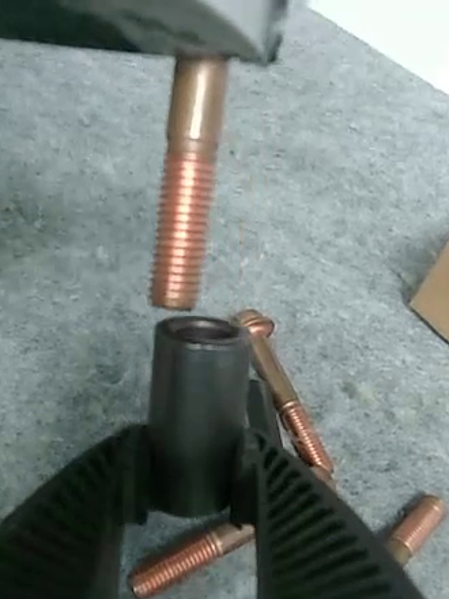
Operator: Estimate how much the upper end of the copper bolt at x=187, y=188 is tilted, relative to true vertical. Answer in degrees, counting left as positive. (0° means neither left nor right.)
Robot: 5
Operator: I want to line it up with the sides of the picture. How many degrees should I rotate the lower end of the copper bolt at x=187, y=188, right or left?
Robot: turn it 6 degrees right
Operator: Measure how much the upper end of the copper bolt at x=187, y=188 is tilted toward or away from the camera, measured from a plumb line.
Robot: 35 degrees away
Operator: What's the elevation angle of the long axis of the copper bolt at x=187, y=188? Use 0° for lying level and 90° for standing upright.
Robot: 55 degrees
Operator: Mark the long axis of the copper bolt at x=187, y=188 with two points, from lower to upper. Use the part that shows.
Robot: x=174, y=309 and x=202, y=55
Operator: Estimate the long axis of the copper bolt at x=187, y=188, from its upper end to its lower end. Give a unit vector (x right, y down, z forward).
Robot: x=-0.13, y=0.98, z=0.18
